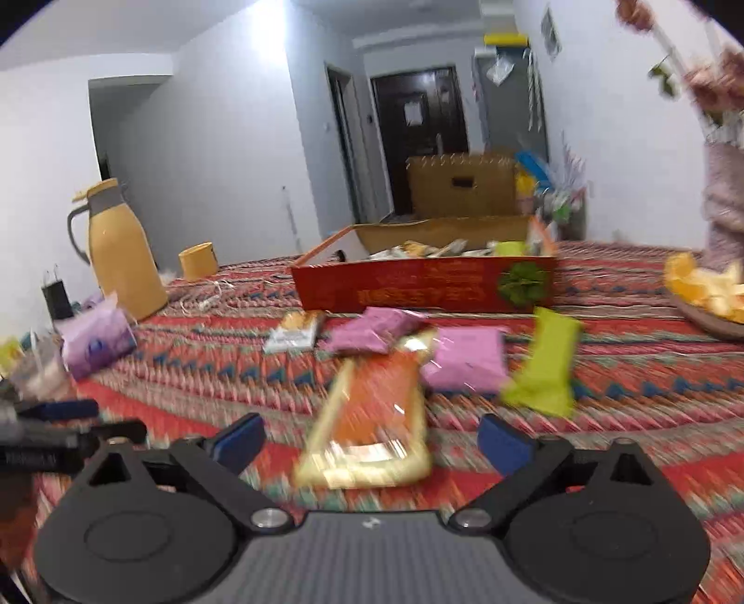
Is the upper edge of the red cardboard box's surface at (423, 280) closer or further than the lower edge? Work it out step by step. Normal (right, down, forward): (-0.30, 0.47, -0.83)
Result: Closer
